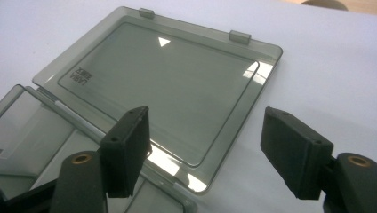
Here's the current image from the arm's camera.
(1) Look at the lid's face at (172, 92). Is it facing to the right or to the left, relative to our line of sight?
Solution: Left.
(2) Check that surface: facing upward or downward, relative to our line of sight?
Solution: Up.
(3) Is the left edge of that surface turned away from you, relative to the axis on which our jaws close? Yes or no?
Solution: Yes.
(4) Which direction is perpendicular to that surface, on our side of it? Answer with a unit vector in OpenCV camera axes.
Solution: (-0.23, -0.41, -0.88)
